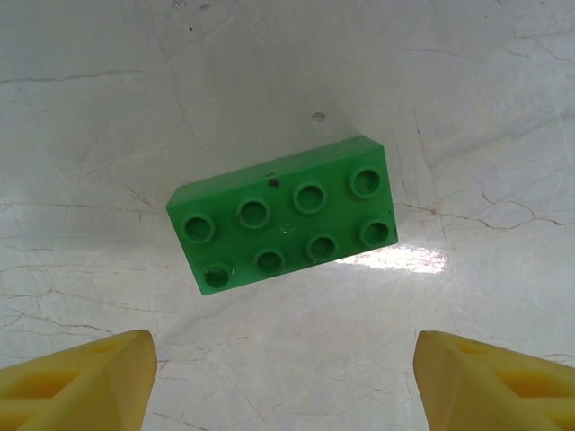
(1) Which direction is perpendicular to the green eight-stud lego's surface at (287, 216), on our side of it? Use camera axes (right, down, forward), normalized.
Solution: x=0.10, y=0.32, z=-0.94
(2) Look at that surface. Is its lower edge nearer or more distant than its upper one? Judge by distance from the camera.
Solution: more distant
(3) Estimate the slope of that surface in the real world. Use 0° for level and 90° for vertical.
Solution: 2°
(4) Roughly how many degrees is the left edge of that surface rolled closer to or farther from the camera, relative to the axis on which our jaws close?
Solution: 5° closer to the camera
